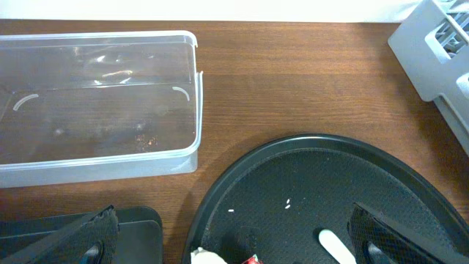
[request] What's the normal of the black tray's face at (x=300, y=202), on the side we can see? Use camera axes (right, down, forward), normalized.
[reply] x=0.05, y=-0.46, z=-0.89
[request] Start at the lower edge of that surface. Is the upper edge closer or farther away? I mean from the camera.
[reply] Farther away
